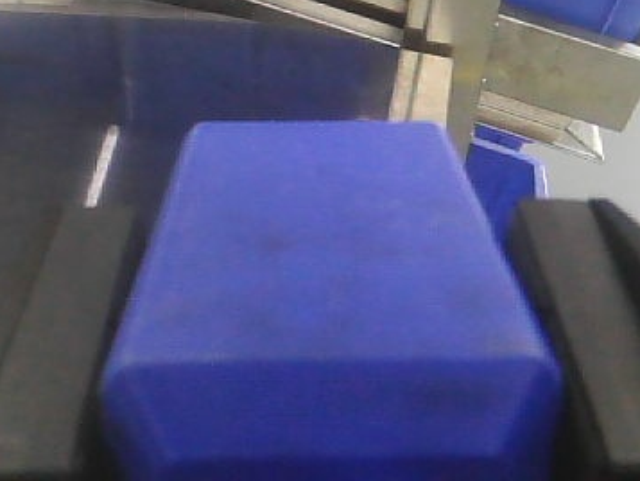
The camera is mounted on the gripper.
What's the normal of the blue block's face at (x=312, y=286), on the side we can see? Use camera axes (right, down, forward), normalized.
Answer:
[-0.02, -0.82, -0.57]
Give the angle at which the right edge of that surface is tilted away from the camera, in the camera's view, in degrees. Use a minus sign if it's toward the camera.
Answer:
-2
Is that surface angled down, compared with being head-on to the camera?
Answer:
No.
